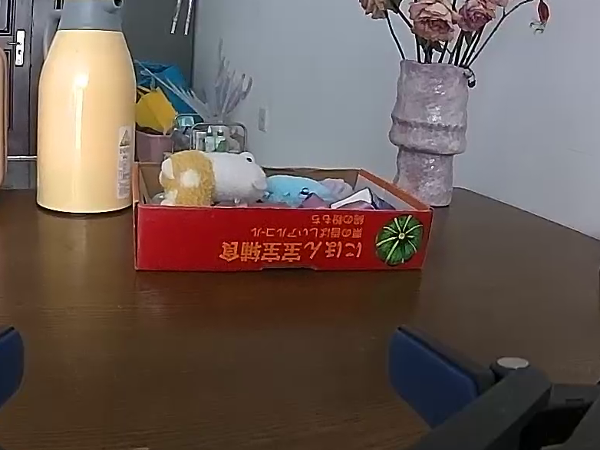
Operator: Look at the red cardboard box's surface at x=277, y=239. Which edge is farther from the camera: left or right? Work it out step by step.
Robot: Normal (right, down, forward): (0.27, 0.31, -0.91)
Result: Right.
